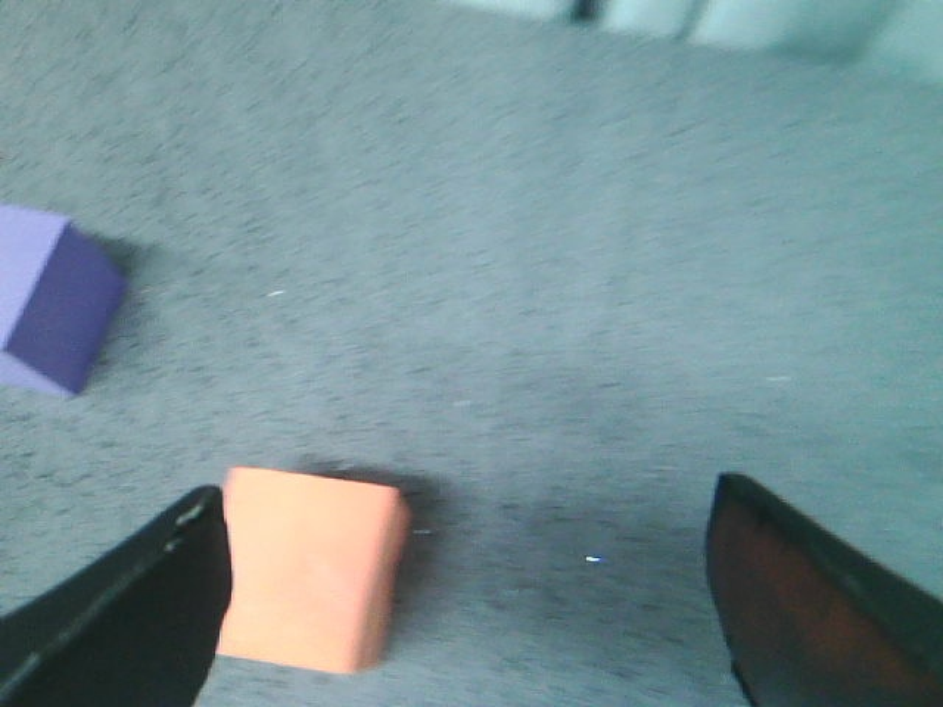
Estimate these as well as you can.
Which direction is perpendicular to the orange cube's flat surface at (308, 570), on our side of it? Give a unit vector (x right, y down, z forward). x=-0.01, y=-0.36, z=-0.93
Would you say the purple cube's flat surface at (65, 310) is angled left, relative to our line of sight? No
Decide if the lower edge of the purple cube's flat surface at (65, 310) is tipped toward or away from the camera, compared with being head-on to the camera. Away from the camera
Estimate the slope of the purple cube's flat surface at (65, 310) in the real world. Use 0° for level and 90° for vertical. 88°
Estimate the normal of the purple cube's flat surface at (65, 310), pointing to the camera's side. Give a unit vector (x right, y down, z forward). x=0.98, y=0.22, z=-0.03
